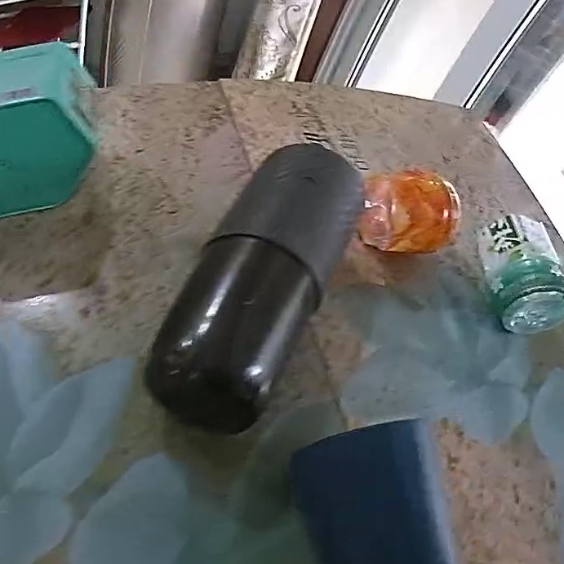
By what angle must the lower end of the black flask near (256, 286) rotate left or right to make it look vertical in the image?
Turn it 29° right.
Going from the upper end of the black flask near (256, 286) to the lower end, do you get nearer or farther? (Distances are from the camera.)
Nearer.
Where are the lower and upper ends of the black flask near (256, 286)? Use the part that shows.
(184, 425) and (337, 152)
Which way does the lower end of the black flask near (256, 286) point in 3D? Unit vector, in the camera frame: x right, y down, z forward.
(-0.39, 0.75, -0.54)
